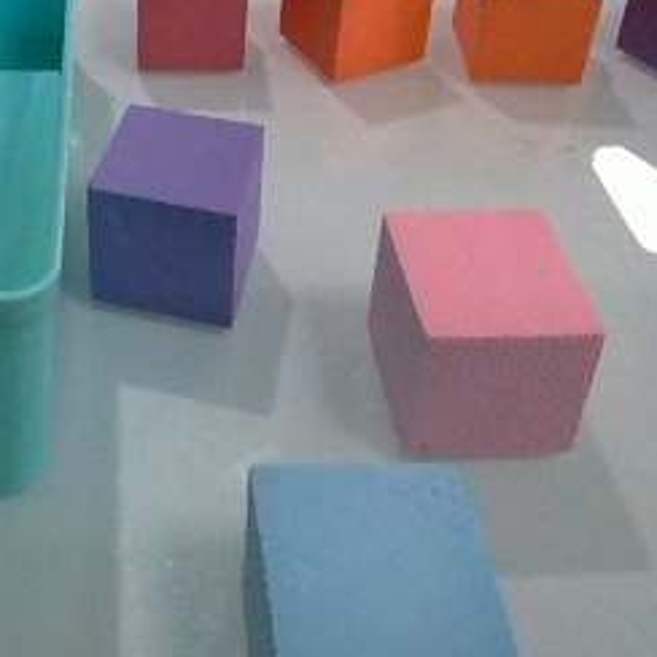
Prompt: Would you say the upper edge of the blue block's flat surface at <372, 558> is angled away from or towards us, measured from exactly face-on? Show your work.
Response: Normal (right, down, forward): [0.12, -0.69, -0.71]
Result: Away from us

